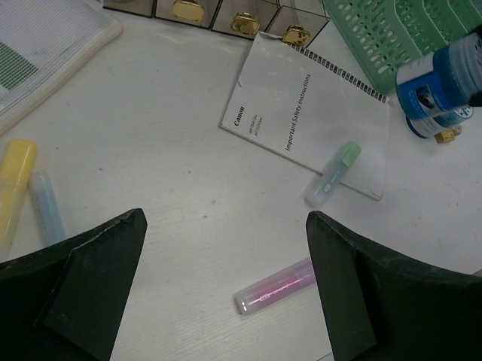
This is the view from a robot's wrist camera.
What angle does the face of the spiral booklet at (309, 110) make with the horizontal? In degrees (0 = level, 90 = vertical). 5 degrees
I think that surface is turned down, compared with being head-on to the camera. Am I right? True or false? False
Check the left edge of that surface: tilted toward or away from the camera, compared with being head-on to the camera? Toward the camera
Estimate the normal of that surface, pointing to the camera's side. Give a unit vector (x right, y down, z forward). x=0.35, y=-0.23, z=-0.91
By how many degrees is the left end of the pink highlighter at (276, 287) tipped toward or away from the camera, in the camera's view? 22 degrees toward the camera
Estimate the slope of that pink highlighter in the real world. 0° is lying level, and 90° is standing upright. 4 degrees
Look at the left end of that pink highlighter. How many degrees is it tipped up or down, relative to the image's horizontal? 27 degrees down
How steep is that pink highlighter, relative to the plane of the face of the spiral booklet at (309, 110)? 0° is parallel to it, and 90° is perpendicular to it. 1 degree
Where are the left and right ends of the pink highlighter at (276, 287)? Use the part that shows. (237, 306) and (315, 267)
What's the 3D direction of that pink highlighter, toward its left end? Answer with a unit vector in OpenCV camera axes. x=-0.87, y=0.29, z=-0.39
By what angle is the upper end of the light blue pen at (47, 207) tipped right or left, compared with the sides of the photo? 17 degrees left
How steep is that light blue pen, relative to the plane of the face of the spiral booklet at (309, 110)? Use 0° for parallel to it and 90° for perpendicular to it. 6 degrees
